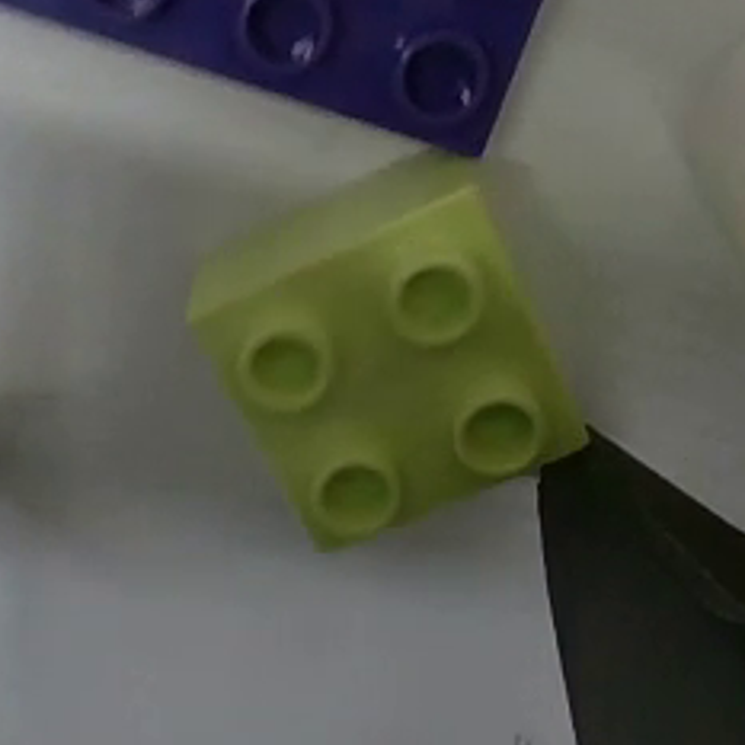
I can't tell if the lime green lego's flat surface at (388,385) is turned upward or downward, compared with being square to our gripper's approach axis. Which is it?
upward
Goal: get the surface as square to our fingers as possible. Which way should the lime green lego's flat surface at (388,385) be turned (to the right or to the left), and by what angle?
0°
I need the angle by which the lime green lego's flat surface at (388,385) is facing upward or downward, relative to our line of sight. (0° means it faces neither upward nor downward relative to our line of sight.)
downward by 24°
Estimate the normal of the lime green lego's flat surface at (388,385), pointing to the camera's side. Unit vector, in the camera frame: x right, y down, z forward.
[0.04, 0.40, -0.92]
